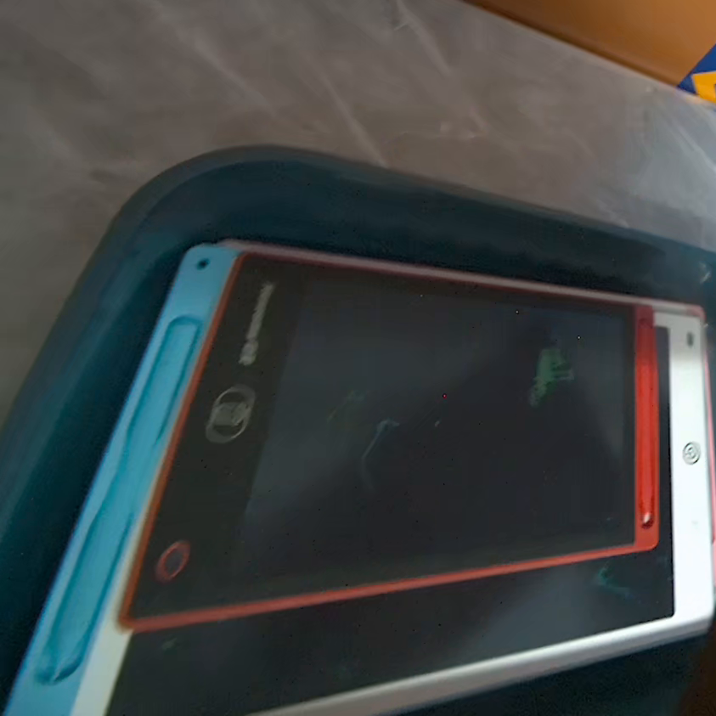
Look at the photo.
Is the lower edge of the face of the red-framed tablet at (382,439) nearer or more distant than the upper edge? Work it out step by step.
Normal (right, down, forward): x=0.14, y=-0.26, z=-0.95
Result: nearer

